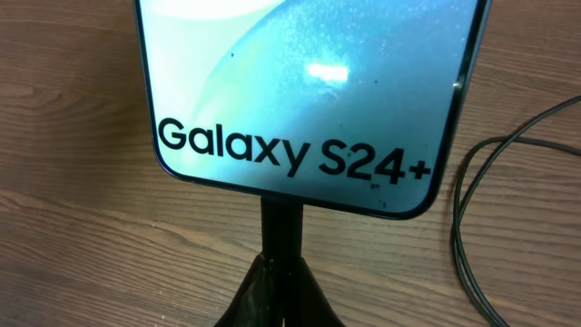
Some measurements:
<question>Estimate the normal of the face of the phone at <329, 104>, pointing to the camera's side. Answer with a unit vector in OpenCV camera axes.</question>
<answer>(-0.20, 0.35, -0.91)</answer>
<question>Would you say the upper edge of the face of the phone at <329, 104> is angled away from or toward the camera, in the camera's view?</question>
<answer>Toward the camera.</answer>
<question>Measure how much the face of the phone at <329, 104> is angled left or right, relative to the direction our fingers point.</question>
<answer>12 deg left.</answer>
